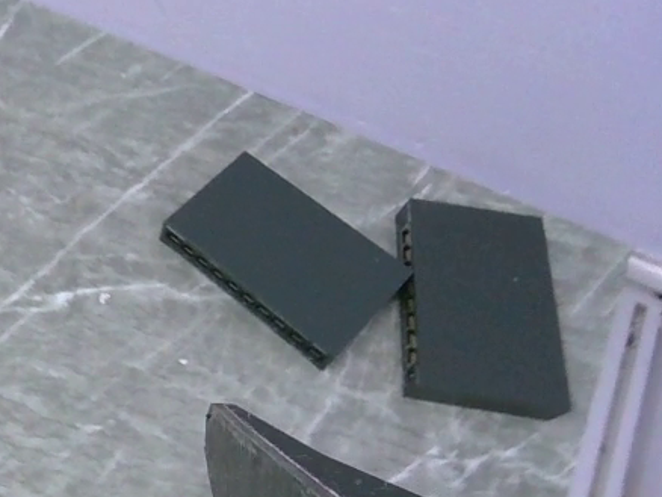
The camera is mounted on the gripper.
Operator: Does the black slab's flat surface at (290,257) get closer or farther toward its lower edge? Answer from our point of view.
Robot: Closer
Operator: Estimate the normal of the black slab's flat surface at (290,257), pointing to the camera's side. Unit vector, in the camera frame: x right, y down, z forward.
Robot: x=0.34, y=-0.52, z=-0.79
